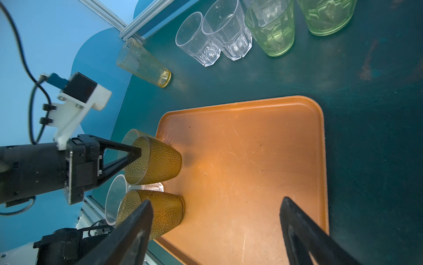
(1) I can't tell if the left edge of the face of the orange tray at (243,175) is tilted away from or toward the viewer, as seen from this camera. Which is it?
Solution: away
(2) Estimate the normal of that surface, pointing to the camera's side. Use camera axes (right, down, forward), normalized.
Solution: (-0.58, -0.27, -0.76)
